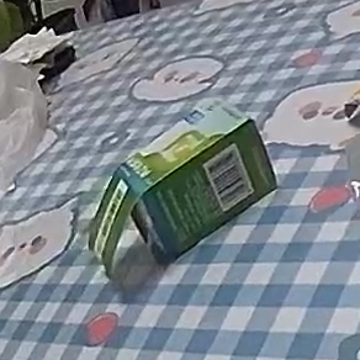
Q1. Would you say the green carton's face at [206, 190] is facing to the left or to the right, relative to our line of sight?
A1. to the right

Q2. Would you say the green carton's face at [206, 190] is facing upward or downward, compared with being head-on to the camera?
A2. downward

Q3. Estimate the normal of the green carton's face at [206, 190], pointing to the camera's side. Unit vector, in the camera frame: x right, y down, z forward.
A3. (0.36, 0.38, -0.85)

